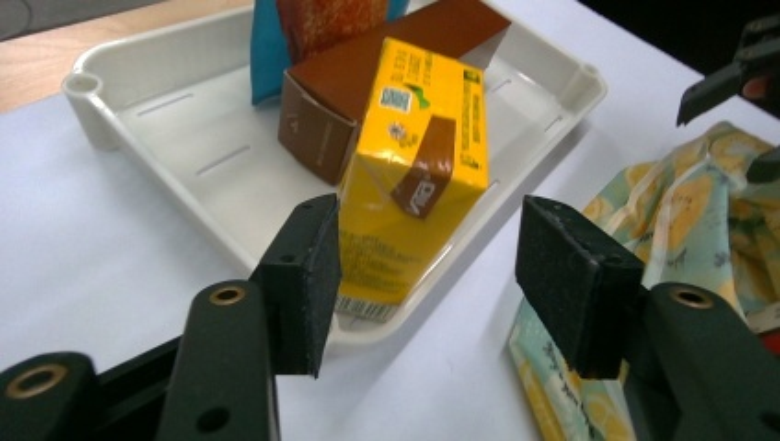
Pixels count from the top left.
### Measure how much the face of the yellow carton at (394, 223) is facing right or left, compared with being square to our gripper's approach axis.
7 deg left

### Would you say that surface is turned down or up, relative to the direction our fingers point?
down

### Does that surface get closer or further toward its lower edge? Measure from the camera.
further

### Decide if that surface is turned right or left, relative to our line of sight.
left

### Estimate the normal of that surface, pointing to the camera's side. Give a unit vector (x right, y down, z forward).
x=-0.11, y=0.77, z=-0.63

